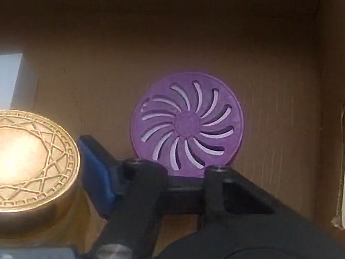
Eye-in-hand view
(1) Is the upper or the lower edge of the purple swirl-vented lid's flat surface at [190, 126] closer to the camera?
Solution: lower
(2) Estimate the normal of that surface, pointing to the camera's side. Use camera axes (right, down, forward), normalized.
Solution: [-0.03, -0.42, -0.91]
